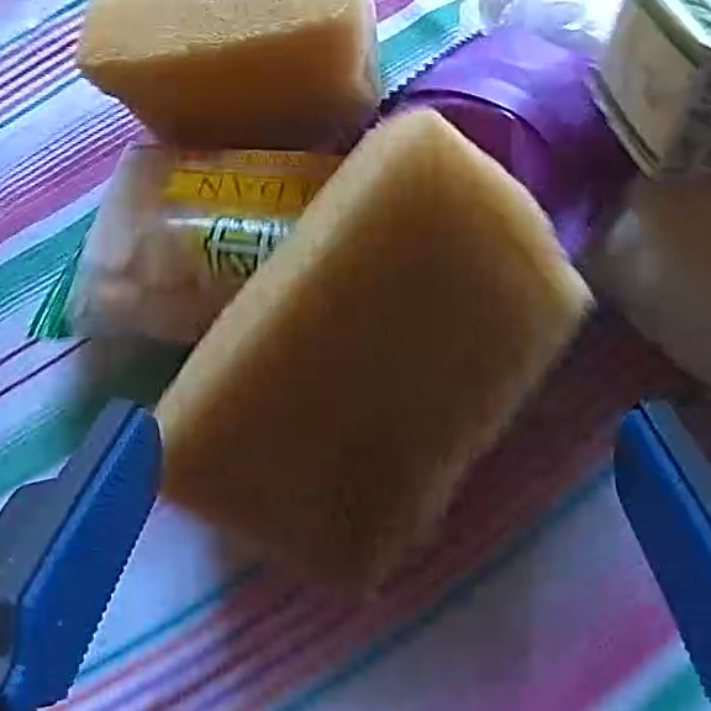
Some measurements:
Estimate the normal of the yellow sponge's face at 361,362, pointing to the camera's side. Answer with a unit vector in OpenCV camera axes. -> [-0.03, 0.38, -0.92]
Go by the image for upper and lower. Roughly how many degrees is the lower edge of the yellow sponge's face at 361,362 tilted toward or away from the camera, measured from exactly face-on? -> away from the camera by 23°
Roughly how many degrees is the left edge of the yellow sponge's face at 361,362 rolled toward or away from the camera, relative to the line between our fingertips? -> 0°
